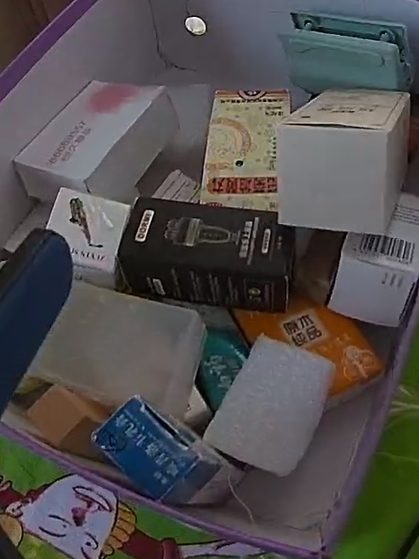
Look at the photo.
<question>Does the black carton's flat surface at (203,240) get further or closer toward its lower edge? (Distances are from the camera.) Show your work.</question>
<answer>Normal (right, down, forward): x=-0.09, y=-0.49, z=-0.87
Result: Closer</answer>
